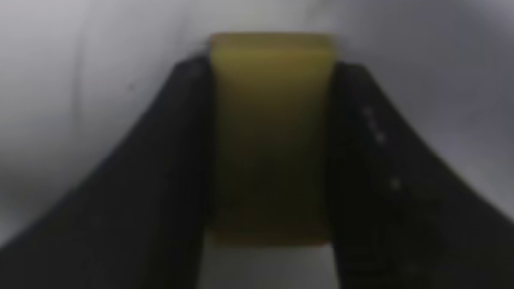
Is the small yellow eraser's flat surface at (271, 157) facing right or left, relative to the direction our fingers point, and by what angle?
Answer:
1° right.
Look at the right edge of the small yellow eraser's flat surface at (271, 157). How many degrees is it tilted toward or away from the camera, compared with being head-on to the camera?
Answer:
2° away from the camera.
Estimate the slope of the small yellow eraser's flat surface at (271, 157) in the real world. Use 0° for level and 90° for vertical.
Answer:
5°.
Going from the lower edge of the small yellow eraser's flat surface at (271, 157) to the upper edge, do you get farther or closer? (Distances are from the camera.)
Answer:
Closer.
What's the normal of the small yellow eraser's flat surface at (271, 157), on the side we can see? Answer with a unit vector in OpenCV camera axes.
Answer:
(0.01, 0.36, -0.93)
